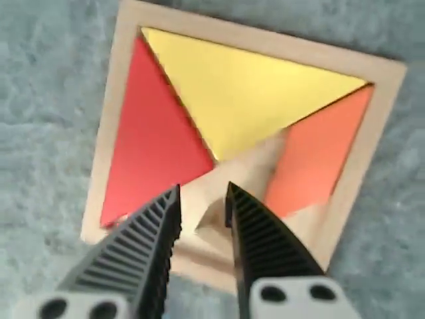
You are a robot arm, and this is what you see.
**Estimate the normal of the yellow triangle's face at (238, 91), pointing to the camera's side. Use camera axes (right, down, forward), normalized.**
(-0.14, 0.23, -0.96)

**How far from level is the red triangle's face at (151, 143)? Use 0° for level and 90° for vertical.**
3°

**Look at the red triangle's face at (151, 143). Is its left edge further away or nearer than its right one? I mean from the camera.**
Further away

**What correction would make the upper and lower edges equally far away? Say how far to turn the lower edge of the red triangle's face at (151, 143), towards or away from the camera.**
Turn it 11° towards the camera

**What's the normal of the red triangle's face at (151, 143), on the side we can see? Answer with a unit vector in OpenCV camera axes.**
(-0.13, 0.22, -0.97)

